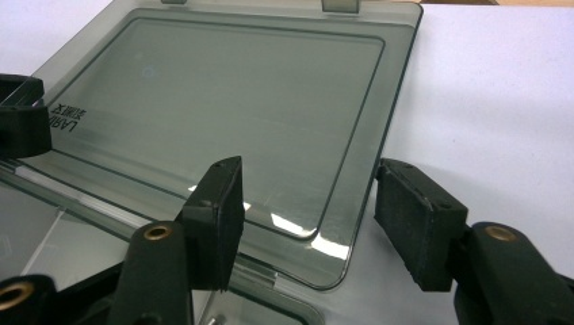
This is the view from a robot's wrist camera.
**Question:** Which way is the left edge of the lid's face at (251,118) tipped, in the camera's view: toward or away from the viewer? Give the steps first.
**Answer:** Normal (right, down, forward): (-0.23, -0.43, -0.87)
Result: Away from the viewer.

